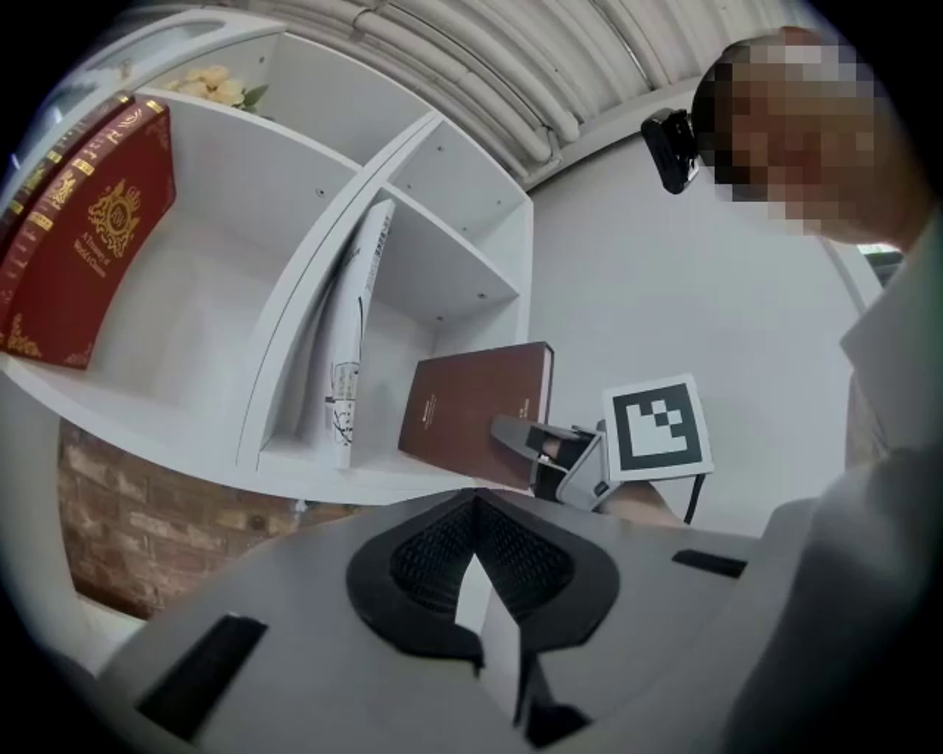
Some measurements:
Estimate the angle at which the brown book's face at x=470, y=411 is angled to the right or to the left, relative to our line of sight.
45 deg left
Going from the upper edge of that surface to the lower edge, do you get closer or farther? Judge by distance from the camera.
Closer
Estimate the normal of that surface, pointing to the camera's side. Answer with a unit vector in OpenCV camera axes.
x=-0.70, y=-0.29, z=-0.66
